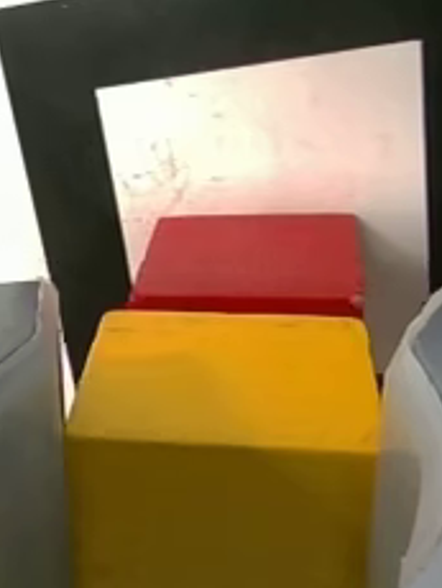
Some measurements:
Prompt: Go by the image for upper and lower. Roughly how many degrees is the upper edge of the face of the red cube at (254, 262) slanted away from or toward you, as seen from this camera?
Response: away from me by 68 degrees

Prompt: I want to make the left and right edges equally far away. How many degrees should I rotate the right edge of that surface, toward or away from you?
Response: turn it away from me by 1 degree

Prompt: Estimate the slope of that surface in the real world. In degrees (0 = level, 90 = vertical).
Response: 88 degrees

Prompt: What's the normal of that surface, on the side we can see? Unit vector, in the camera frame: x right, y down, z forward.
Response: x=-0.02, y=-0.92, z=-0.40

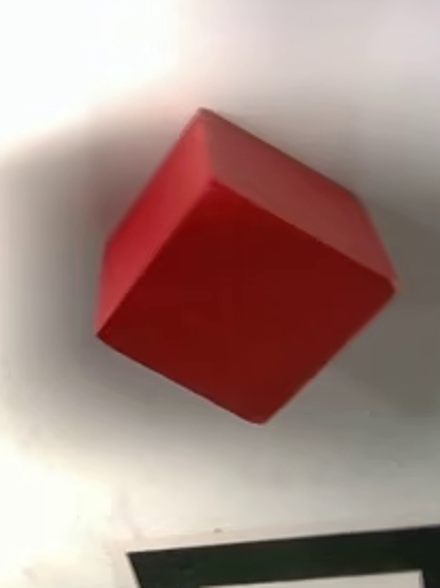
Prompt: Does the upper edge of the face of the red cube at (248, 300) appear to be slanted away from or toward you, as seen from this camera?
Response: toward me

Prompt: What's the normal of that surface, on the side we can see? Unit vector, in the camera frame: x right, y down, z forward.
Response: x=0.07, y=0.50, z=-0.87

